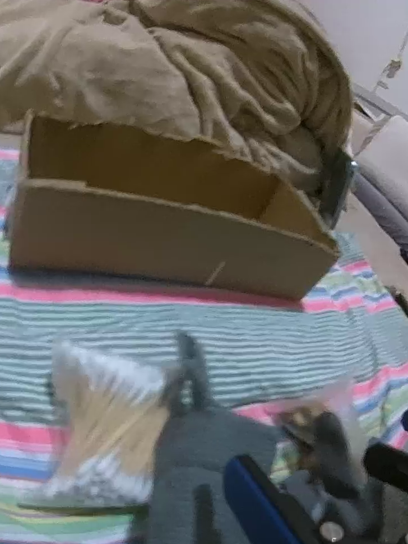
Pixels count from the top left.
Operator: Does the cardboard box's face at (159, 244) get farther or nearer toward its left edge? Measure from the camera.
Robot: Nearer
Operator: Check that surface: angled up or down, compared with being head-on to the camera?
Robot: Down
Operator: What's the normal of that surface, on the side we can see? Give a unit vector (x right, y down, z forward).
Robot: x=0.25, y=0.77, z=-0.59
